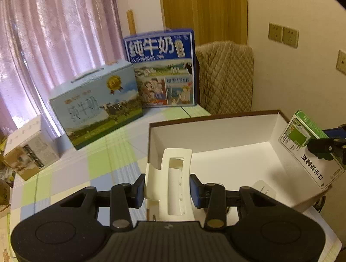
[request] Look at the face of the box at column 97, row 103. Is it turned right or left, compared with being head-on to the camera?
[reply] right
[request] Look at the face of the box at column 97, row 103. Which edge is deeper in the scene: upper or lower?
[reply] lower
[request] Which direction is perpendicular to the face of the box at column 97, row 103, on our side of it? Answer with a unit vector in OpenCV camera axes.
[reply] [0.59, 0.50, -0.64]
